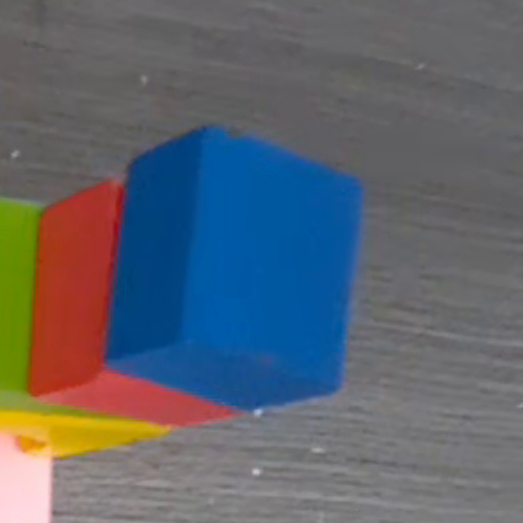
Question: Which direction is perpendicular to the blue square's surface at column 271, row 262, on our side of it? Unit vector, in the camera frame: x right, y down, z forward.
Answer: x=0.76, y=-0.23, z=-0.61

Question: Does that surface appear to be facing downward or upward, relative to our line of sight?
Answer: Up

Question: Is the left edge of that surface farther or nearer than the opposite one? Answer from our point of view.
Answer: Nearer

